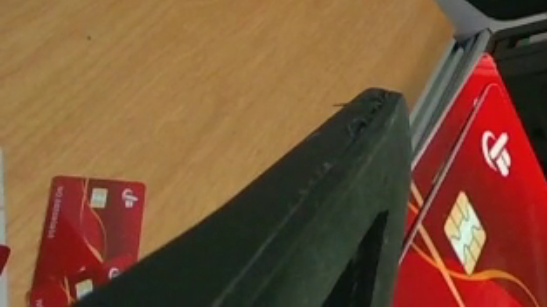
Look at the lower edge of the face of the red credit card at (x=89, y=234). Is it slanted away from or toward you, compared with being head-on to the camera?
toward
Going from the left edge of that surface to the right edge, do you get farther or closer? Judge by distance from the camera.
farther
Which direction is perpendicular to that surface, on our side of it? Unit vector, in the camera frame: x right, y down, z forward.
(0.62, -0.31, -0.72)
